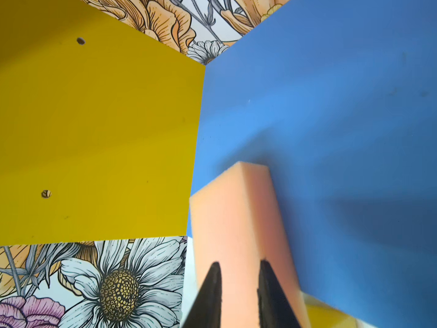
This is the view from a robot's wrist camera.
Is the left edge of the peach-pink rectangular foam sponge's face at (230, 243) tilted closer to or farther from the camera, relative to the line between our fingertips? Farther
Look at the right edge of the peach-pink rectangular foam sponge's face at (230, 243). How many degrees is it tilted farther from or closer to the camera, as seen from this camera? 53 degrees closer
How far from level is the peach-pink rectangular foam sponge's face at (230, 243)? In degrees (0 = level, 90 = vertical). 1 degree
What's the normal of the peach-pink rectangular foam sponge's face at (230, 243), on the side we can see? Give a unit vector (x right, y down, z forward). [-0.83, -0.12, -0.55]
